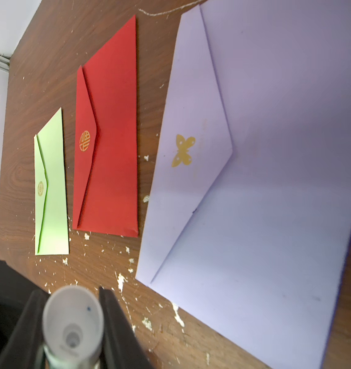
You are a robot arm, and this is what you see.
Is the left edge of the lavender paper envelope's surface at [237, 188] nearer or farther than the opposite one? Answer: farther
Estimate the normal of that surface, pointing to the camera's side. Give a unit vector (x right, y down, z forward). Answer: [-0.49, -0.14, -0.86]
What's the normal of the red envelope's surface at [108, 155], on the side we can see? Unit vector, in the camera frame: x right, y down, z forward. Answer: [-0.48, -0.13, -0.87]
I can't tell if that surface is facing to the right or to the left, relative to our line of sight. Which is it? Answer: left
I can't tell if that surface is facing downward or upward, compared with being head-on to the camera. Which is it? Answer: up
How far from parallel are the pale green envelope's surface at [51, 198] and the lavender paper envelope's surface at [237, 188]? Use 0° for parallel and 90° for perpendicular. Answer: 0 deg
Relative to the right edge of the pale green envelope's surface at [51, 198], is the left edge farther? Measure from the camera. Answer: yes
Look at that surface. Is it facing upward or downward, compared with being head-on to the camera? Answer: up
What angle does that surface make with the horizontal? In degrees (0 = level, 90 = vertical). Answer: 1 deg
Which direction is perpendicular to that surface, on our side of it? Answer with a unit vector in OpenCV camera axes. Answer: [-0.49, -0.14, -0.86]
